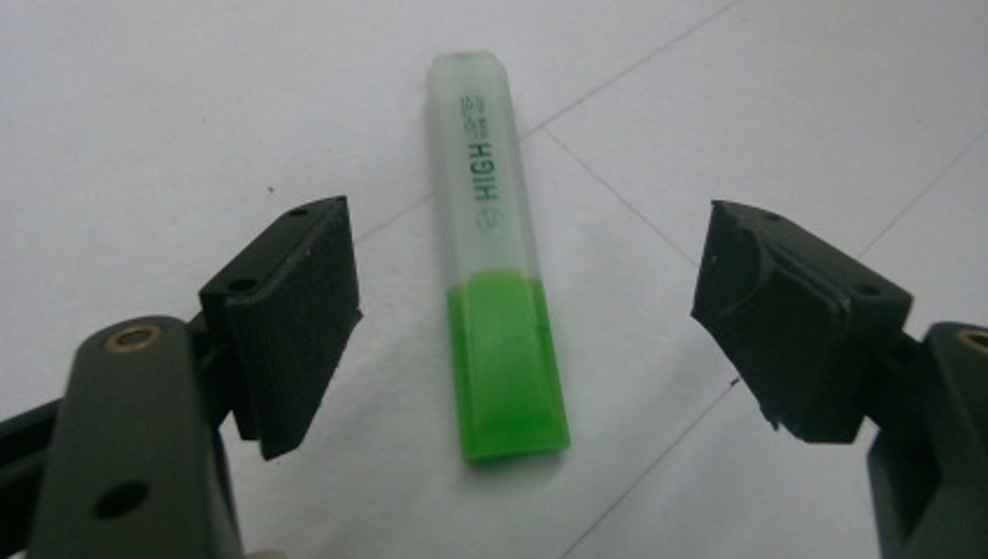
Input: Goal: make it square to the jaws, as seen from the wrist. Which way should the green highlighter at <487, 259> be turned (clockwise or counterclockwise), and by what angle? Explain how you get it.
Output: Ends: upper <462, 52>; lower <512, 460>
Axis, lower to upper (right, down, forward): (-0.12, -0.91, 0.40)
Fingers: (0.00, -0.30, 0.95)
Result: Turn it CW by 9°
